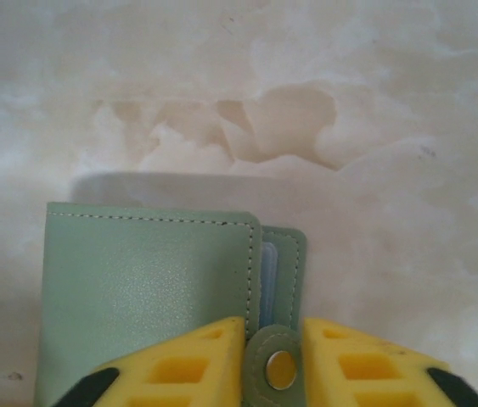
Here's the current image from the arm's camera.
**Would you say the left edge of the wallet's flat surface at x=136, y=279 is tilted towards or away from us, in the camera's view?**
away from us

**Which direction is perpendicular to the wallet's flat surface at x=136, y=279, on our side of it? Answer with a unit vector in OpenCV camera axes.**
x=-0.21, y=0.03, z=-0.98

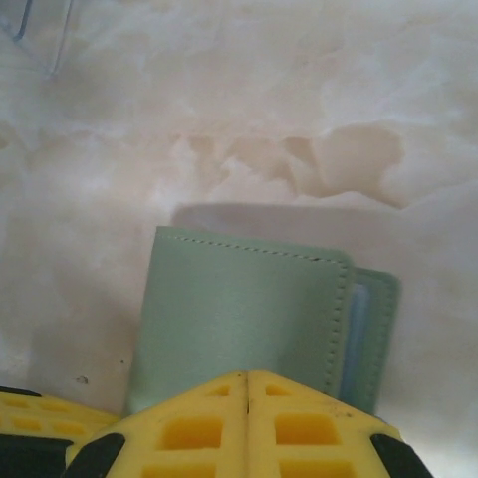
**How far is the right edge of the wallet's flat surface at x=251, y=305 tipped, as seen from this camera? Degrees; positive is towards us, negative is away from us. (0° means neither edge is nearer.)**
28

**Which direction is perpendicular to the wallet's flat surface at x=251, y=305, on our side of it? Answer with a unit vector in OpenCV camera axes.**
x=-0.49, y=-0.10, z=-0.86

